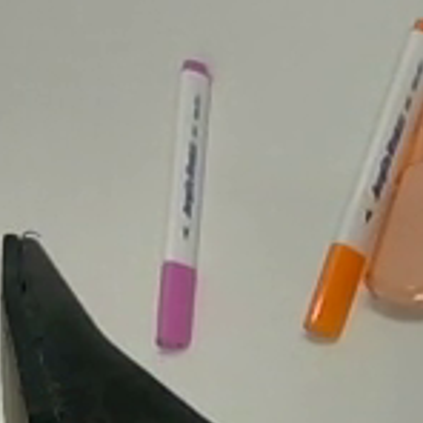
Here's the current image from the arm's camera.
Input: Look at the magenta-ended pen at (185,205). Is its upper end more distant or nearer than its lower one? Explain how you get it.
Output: Ends: upper (197,61); lower (173,351)
Axis, lower to upper (right, down, forward): (0.06, -0.86, 0.50)
Result: More distant
